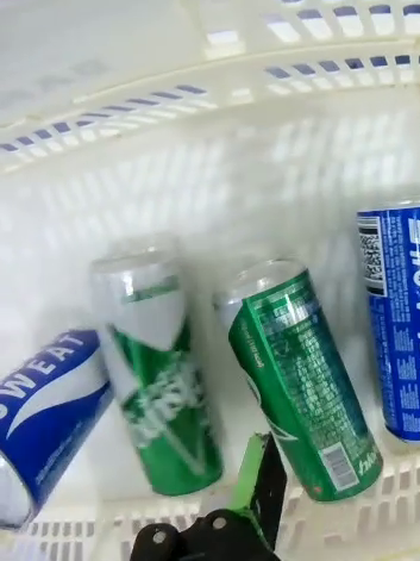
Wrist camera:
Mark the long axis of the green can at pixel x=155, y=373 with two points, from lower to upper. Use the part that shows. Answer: x=188, y=493 and x=135, y=252
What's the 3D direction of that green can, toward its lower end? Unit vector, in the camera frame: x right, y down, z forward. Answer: [0.12, 0.97, 0.20]
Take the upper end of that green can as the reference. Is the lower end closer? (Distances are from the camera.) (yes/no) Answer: no
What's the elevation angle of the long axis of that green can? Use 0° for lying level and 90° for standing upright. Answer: 1°
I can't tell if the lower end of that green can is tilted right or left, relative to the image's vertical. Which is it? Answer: right
